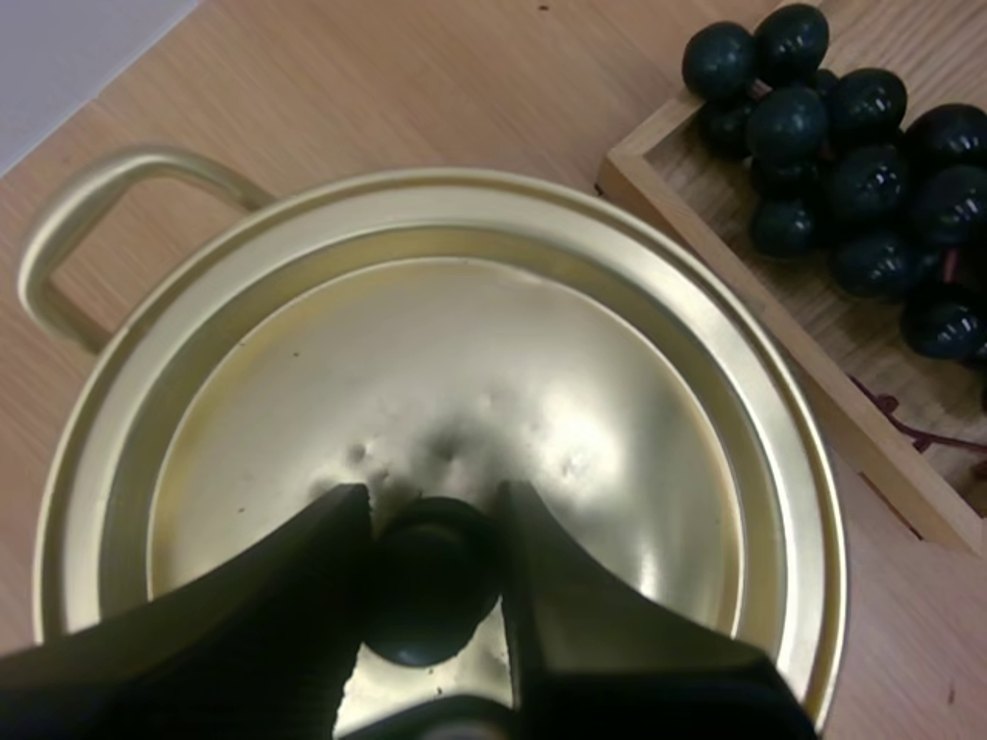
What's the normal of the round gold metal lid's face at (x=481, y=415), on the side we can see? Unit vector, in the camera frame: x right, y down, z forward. x=-0.06, y=-0.06, z=-1.00
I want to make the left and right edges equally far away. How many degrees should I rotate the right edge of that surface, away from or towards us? Turn it 5 degrees away from us
